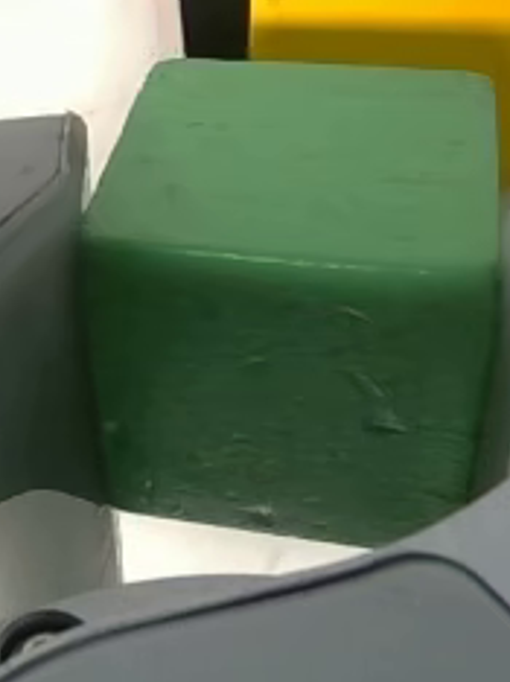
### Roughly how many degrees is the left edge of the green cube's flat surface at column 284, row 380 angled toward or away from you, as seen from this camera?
10 degrees away

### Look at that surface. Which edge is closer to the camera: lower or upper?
upper

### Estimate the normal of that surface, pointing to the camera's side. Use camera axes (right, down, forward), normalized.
x=-0.15, y=0.61, z=-0.78

